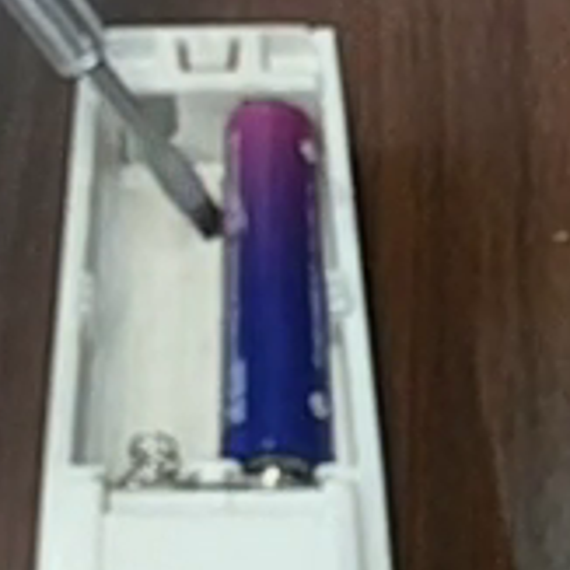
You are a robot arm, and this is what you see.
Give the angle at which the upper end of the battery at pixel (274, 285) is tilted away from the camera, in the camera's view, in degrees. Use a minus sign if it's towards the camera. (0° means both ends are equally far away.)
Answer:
37
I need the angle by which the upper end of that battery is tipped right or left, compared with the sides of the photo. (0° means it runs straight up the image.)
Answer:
0°
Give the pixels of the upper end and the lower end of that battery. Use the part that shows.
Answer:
(275, 99) and (272, 470)
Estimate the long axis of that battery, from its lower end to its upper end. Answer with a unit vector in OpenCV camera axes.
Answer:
x=0.00, y=-0.81, z=0.59
